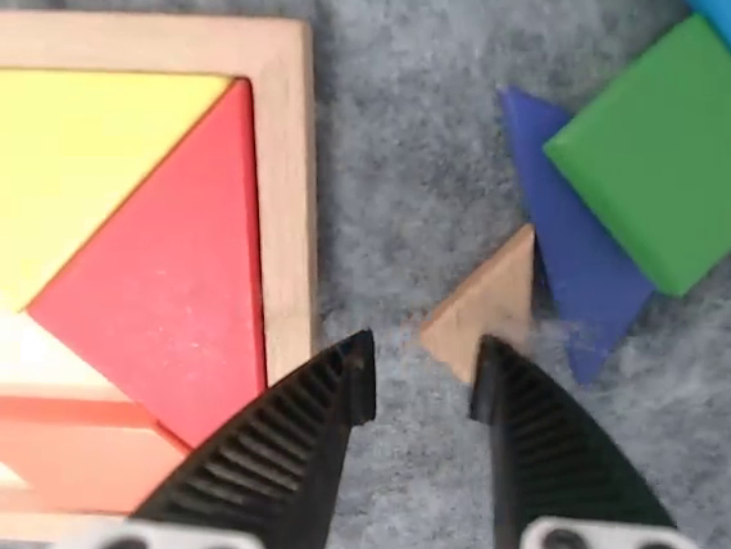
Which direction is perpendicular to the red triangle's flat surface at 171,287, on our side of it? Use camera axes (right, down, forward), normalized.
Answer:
(-0.13, 0.39, -0.91)
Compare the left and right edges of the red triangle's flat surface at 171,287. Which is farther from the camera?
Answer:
The left edge
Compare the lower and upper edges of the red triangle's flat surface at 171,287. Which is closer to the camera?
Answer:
The upper edge
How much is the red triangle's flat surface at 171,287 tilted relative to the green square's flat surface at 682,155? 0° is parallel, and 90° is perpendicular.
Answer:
13 degrees
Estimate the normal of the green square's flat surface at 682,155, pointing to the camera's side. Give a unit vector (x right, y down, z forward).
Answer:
(-0.05, 0.18, -0.98)
